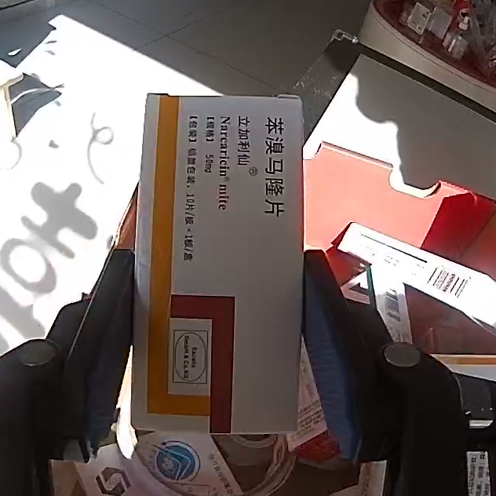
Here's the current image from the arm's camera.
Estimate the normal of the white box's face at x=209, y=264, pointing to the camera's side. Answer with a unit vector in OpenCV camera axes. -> x=0.06, y=-0.10, z=-0.99
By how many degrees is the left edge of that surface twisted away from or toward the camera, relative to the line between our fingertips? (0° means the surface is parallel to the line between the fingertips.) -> Away by 1 degree.
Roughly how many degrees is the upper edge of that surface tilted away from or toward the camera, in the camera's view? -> Away by 4 degrees.
